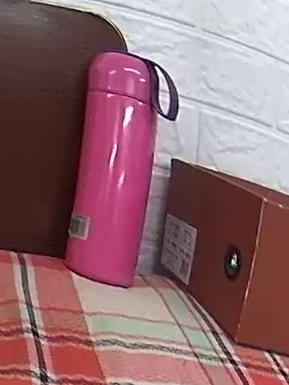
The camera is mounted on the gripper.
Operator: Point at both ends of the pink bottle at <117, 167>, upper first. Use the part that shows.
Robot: <129, 53> and <94, 281>
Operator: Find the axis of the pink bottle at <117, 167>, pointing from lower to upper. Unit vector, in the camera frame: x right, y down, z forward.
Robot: [0.24, -0.97, 0.09]
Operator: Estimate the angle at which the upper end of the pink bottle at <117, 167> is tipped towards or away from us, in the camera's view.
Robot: Away from us by 7°.
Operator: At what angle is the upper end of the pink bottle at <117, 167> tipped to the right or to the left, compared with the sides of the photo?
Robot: To the right by 9°.
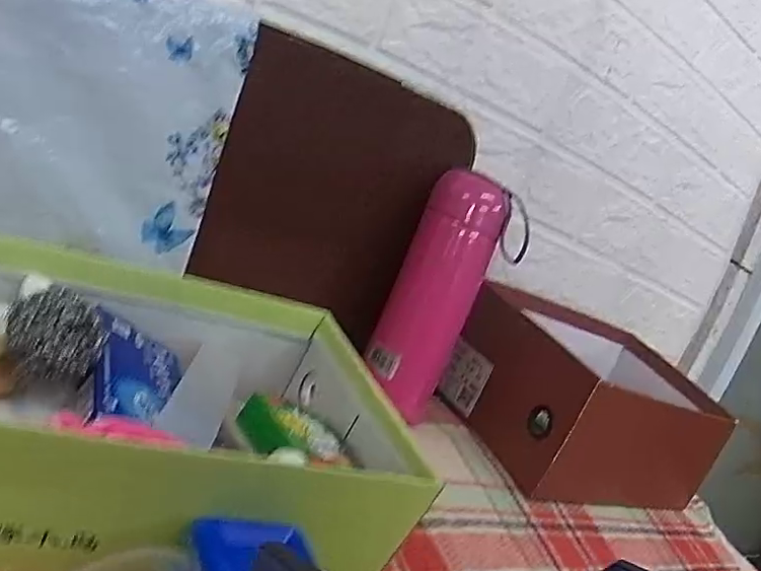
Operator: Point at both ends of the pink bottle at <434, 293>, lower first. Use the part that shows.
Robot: <384, 411> and <479, 174>
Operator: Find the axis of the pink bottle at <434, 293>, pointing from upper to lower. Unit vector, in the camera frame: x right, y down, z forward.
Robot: [-0.39, 0.92, 0.02]
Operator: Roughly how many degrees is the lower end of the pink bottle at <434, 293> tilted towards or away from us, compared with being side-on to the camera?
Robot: 0°.
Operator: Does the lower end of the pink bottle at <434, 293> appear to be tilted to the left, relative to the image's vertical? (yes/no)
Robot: Yes.
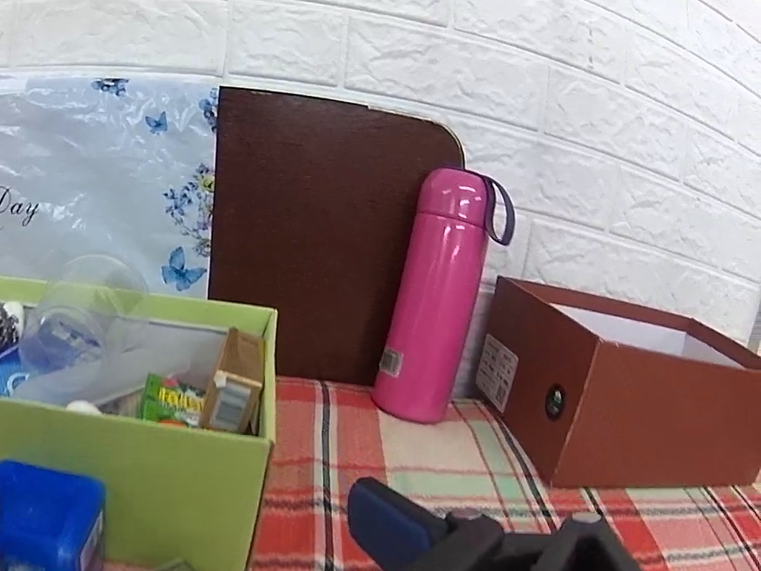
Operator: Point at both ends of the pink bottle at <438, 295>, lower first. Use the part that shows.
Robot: <401, 417> and <466, 170>
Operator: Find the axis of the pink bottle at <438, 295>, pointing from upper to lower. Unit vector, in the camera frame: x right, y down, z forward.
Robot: [-0.27, 0.96, 0.00]
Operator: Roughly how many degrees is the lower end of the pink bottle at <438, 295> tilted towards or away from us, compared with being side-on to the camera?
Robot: Towards us by 1°.
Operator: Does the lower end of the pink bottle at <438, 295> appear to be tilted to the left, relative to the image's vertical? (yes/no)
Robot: Yes.
